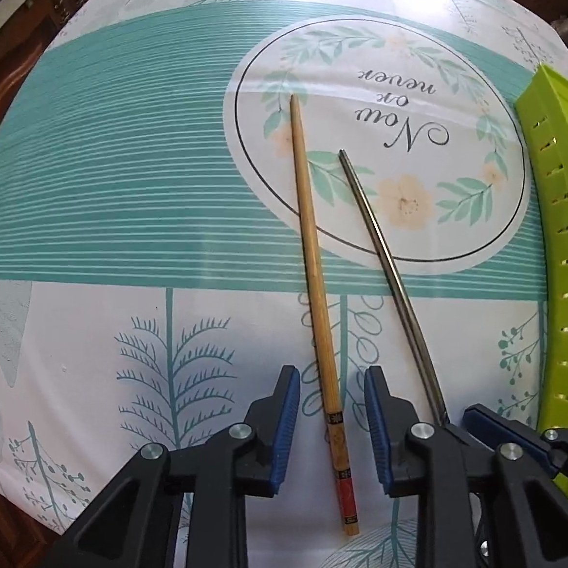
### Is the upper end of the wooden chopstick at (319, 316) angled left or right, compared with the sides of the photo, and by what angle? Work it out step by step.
Ends: upper (293, 94); lower (352, 536)
Result: Left by 8°.

